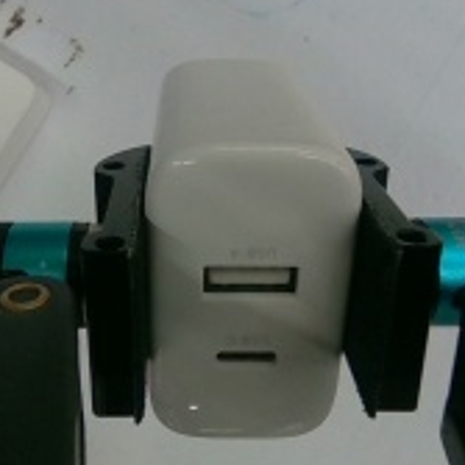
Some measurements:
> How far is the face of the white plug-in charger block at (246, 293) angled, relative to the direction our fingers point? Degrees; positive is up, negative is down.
0
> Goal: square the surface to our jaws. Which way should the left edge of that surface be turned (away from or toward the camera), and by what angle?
0 degrees
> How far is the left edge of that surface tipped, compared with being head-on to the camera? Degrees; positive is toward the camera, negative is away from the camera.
8
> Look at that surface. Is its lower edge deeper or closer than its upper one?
Deeper
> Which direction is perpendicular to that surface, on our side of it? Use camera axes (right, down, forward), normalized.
x=0.10, y=0.42, z=-0.90
